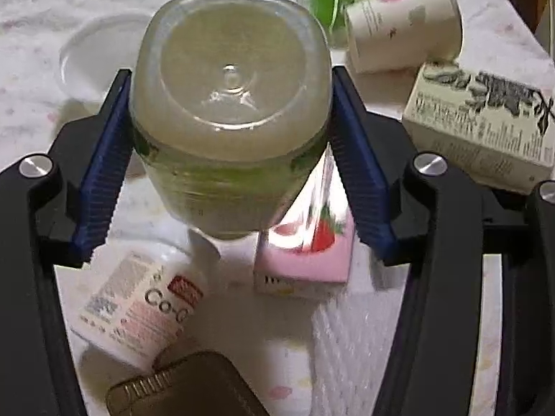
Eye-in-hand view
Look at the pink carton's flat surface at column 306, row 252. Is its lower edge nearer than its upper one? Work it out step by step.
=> Normal (right, down, forward): [0.04, -0.45, -0.89]
Result: yes
